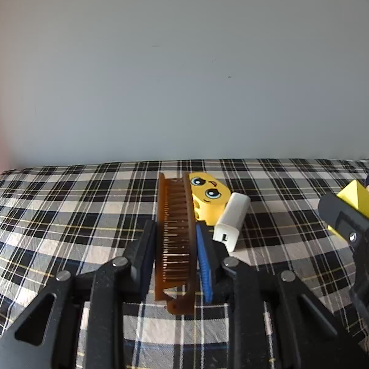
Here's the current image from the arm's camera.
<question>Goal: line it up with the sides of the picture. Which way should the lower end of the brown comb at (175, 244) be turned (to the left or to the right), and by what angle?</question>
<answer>turn it 1° to the right</answer>
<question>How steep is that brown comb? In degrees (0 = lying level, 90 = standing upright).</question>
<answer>18°</answer>
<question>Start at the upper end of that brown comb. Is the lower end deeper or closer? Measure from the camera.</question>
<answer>closer</answer>
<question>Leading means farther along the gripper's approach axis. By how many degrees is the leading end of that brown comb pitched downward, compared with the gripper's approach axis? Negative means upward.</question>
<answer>-38</answer>
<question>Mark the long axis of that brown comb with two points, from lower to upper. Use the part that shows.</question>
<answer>(174, 314) and (176, 173)</answer>
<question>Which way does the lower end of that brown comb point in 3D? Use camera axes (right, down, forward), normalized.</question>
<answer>(0.01, 0.82, -0.58)</answer>
